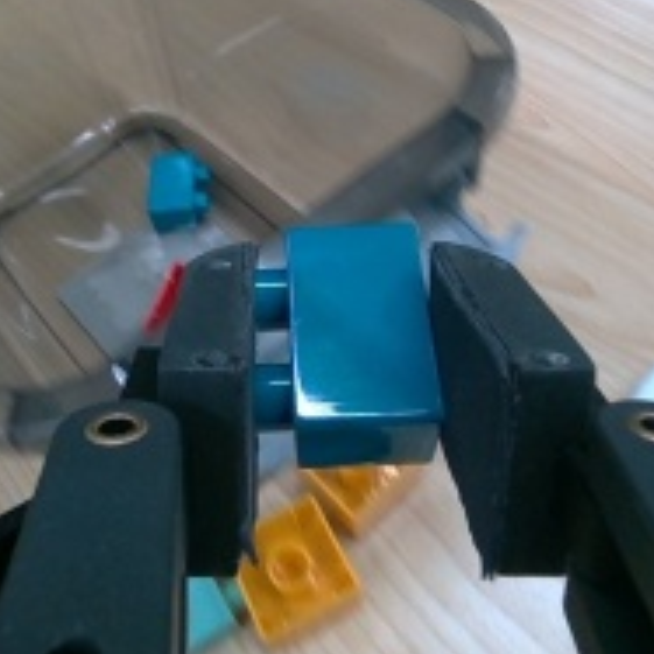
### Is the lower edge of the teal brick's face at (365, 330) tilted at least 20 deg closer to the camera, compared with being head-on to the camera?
yes

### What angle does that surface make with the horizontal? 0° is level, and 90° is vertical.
9 deg

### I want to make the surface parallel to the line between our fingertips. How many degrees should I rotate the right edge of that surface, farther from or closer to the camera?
0 deg

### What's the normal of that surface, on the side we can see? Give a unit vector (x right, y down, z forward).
[0.06, -0.53, -0.84]

